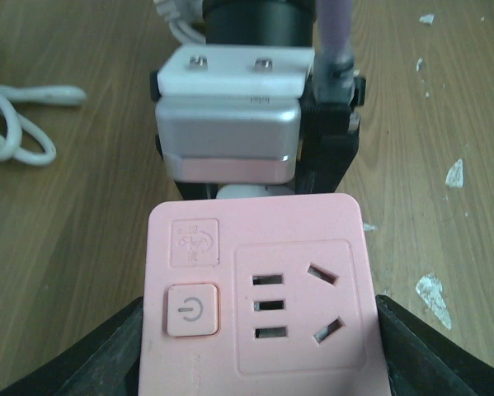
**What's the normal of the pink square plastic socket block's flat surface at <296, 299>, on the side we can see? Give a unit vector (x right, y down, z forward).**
[-0.04, -0.32, -0.95]

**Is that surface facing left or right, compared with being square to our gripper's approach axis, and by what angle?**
2 degrees right.

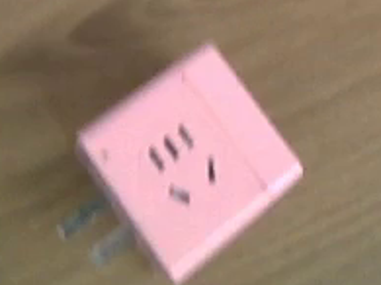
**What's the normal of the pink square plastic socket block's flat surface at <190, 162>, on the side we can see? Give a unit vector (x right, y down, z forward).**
[0.14, -0.11, -0.98]

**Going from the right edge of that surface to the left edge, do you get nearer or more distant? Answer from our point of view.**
Nearer.

